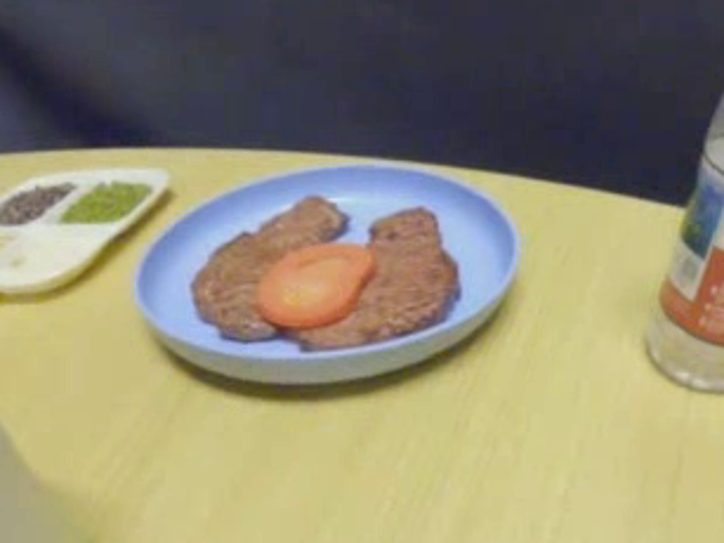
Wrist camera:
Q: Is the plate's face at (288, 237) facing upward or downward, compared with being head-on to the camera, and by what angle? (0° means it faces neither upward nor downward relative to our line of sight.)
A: up by 57°
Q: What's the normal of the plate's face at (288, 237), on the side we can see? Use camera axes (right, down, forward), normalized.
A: [-0.06, -0.80, -0.60]
